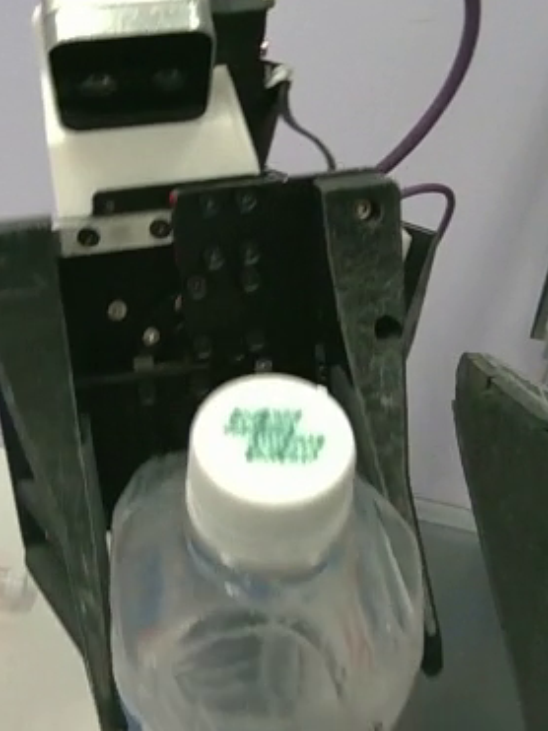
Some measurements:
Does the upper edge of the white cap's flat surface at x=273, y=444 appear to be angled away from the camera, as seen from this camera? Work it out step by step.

Normal (right, down, forward): (0.01, -0.73, -0.69)
Result: Yes

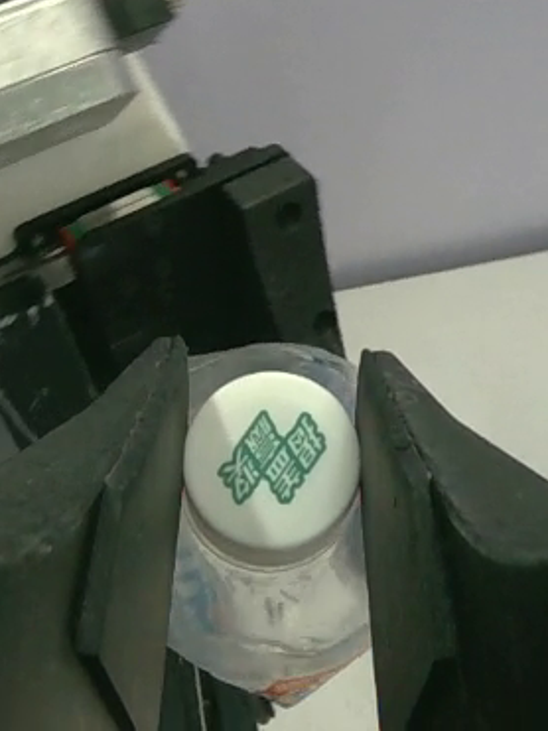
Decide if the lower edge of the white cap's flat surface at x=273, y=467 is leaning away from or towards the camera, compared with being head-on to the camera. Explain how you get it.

Normal (right, down, forward): (0.03, -0.32, -0.95)
Result: Towards the camera

